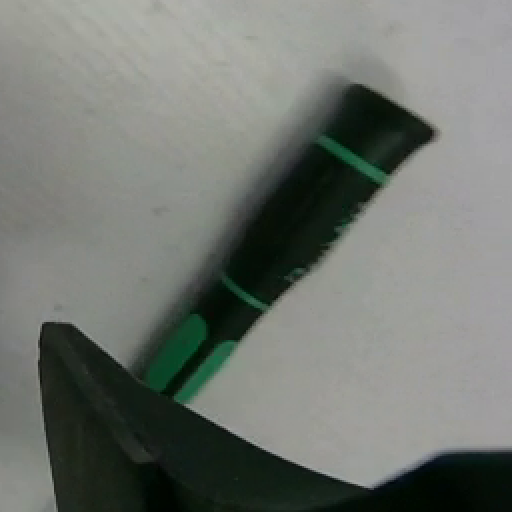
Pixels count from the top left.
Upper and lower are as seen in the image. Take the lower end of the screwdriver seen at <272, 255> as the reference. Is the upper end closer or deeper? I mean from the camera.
closer
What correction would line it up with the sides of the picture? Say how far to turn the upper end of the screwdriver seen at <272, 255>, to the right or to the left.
turn it to the left by 40°
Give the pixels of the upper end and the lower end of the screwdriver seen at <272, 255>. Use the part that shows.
<398, 105> and <157, 392>
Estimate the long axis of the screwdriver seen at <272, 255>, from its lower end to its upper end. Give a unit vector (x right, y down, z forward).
[0.61, -0.78, -0.15]
